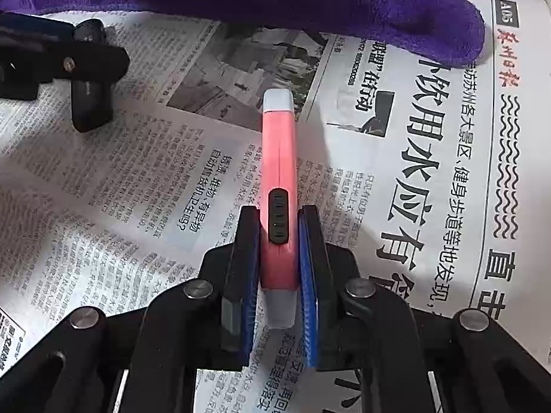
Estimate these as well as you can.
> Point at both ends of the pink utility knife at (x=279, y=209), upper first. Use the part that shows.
(x=278, y=89) and (x=280, y=328)
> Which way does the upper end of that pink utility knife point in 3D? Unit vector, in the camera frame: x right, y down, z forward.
(0.00, -0.94, 0.35)
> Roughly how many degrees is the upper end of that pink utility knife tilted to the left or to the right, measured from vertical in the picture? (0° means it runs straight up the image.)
1° left.
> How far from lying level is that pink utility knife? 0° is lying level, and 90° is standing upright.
0°.
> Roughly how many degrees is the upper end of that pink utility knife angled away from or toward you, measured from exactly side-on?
22° away.
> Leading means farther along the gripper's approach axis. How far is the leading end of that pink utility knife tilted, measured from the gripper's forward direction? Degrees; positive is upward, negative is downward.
42
